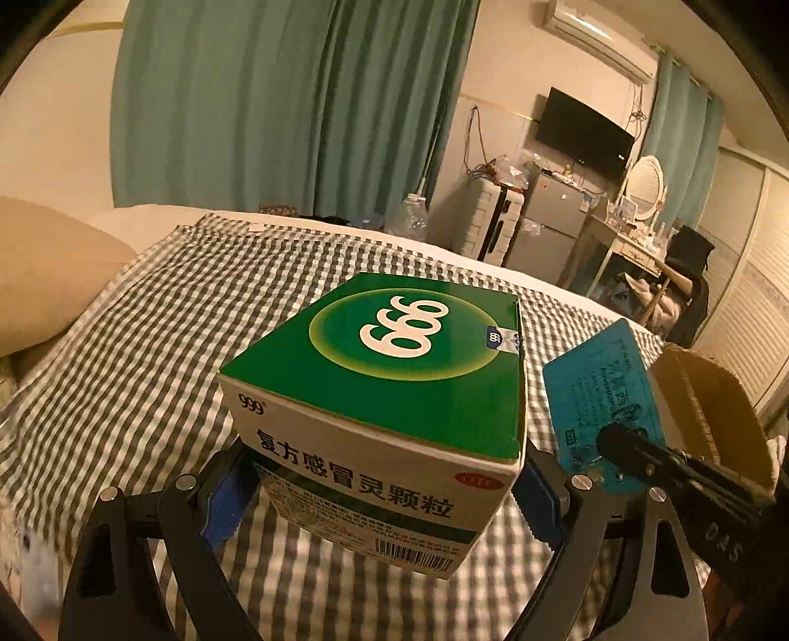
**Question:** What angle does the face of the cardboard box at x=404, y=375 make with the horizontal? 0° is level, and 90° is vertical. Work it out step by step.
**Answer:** Normal (right, down, forward): [0.06, -0.89, -0.45]
Up: [0.20, -0.74, -0.64]
Result: 16°

